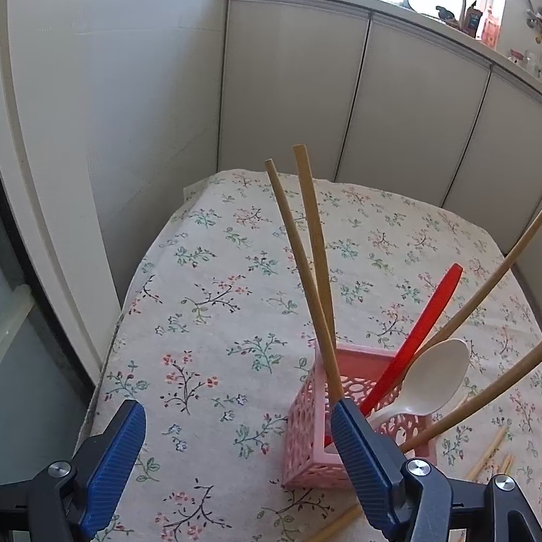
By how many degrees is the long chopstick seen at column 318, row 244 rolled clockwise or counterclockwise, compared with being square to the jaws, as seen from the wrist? counterclockwise by 12°
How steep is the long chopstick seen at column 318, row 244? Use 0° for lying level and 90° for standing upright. 52°
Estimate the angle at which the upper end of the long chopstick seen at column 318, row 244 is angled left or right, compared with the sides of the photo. left by 10°
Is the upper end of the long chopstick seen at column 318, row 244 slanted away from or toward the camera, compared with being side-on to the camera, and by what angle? toward by 7°
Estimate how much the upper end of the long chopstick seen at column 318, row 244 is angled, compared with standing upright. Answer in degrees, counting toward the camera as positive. -27
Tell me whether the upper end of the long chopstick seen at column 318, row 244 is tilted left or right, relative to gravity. left
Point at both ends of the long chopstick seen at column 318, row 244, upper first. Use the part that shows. column 297, row 144 and column 332, row 346
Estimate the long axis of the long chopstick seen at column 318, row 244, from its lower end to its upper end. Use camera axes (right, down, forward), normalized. (-0.18, -0.97, -0.17)
